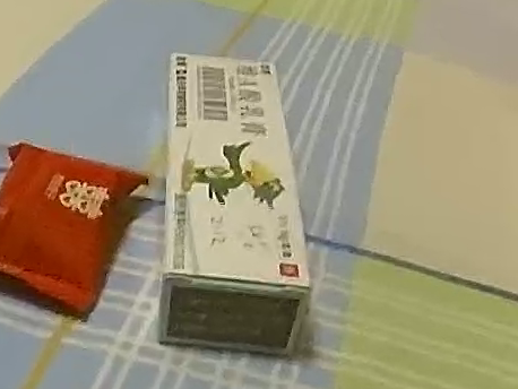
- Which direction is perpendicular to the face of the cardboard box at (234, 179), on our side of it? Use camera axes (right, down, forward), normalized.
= (0.15, -0.80, -0.58)
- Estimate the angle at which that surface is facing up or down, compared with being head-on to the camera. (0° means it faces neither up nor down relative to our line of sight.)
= up by 55°
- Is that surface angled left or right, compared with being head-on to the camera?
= right
